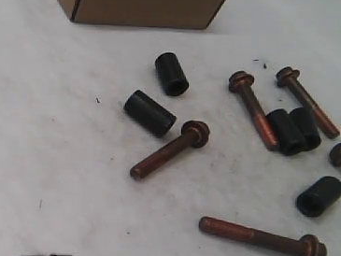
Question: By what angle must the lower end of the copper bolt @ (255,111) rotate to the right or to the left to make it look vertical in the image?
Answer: Turn it left by 27°

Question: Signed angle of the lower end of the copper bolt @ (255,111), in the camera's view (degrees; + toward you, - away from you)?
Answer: 35

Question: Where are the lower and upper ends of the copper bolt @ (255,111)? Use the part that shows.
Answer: (275,150) and (235,72)

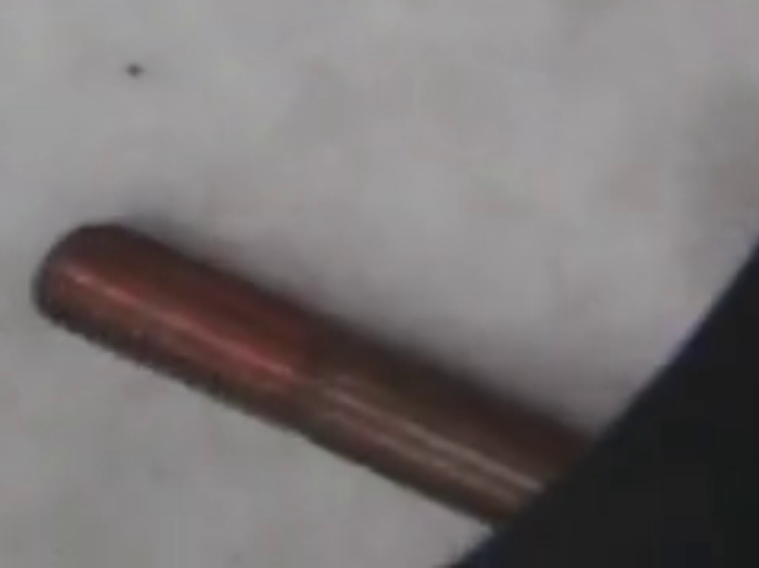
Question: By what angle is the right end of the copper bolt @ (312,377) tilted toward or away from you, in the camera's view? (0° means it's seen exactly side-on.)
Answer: Toward by 14°

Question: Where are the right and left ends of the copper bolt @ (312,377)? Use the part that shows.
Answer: (559,495) and (50,251)

